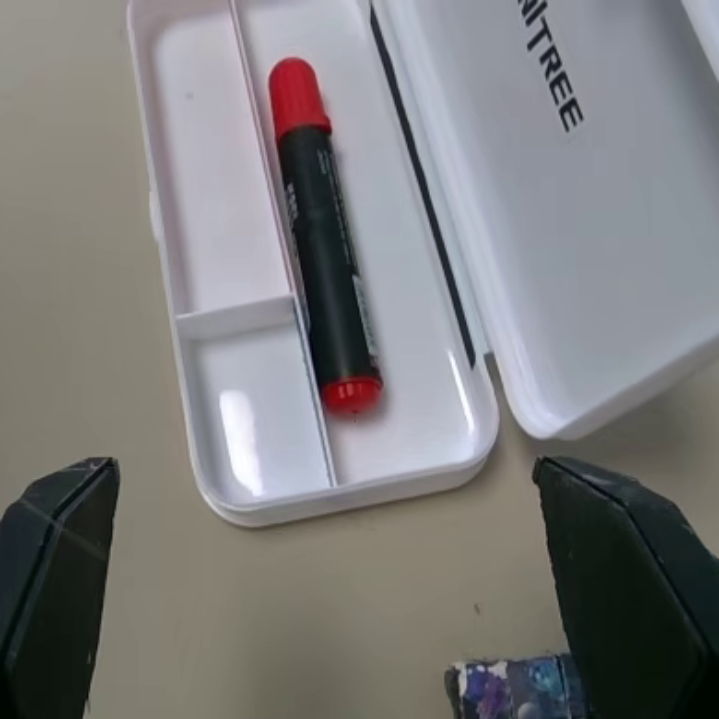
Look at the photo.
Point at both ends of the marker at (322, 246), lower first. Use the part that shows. (353, 414) and (288, 59)
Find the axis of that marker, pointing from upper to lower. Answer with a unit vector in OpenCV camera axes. (0.17, 0.90, -0.40)
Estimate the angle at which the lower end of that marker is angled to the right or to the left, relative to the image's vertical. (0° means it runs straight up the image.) To the right by 10°
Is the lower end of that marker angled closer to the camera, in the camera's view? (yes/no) Yes
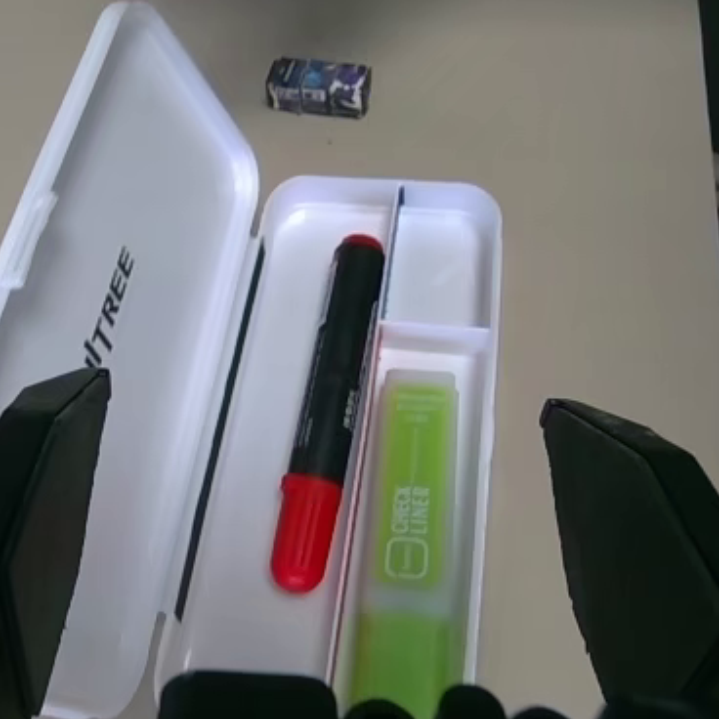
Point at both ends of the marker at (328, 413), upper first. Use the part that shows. (361, 235) and (294, 592)
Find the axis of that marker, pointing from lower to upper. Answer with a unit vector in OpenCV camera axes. (0.15, -0.87, 0.47)
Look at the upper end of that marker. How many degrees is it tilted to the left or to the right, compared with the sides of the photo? To the right by 11°
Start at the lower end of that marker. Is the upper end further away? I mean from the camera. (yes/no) Yes
